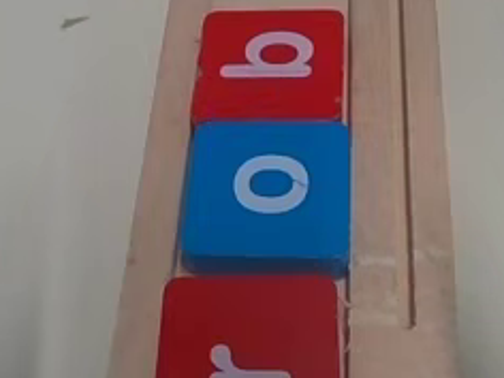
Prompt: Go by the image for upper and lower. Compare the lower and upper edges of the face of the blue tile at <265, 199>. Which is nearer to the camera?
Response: Lower

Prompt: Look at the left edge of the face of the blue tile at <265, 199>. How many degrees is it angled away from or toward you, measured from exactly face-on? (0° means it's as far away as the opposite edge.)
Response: 5 deg away

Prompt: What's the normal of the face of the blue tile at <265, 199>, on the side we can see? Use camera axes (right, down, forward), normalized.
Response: (-0.09, -0.58, -0.81)

